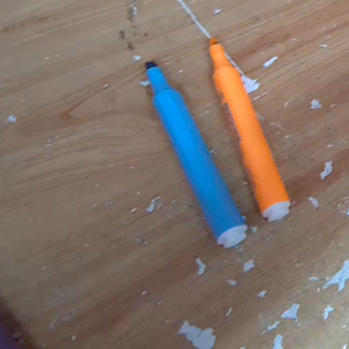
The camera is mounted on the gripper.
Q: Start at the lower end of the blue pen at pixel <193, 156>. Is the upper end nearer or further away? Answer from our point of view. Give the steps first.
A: Ends: upper <149, 61>; lower <235, 245>
Axis, lower to upper (right, down, forward): (-0.36, -0.84, 0.40)
Result: Further away
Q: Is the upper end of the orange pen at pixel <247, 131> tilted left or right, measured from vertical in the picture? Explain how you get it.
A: Ends: upper <213, 39>; lower <280, 219>
Result: Left
